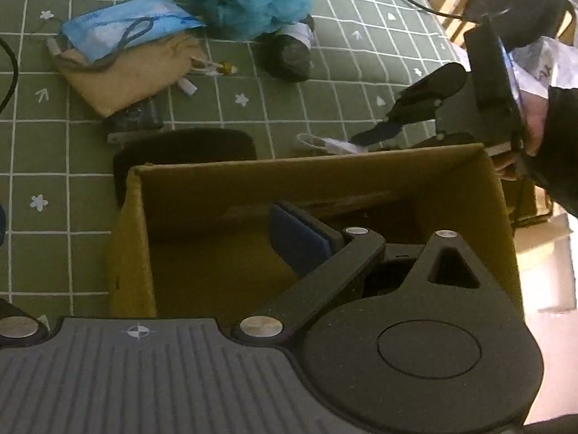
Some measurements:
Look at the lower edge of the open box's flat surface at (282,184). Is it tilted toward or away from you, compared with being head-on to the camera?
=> Away from me
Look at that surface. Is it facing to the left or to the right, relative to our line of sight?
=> To the right
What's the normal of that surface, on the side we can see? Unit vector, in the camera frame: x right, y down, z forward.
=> x=0.21, y=0.95, z=-0.23
